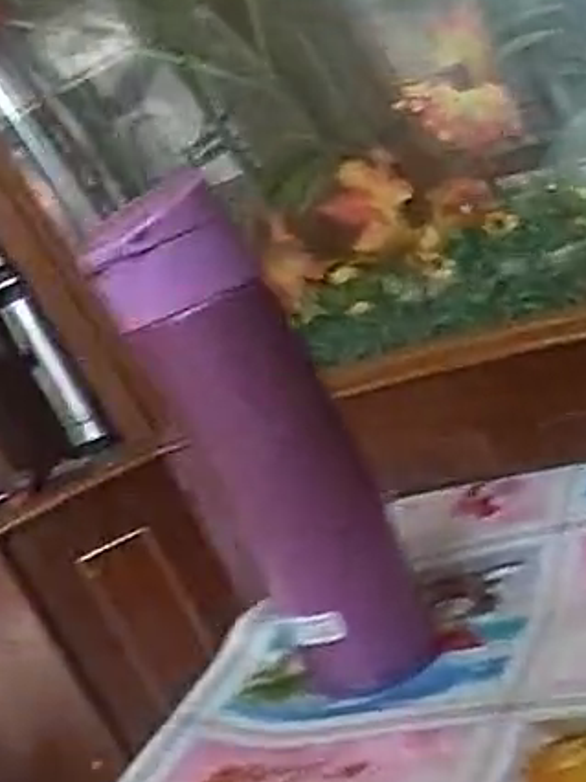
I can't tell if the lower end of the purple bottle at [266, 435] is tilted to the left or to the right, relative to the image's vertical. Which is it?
Right.
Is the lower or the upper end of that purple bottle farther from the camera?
Lower.
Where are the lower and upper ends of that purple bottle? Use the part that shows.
[384, 686] and [127, 198]
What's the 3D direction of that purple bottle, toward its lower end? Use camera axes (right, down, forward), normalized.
(0.41, 0.90, 0.16)
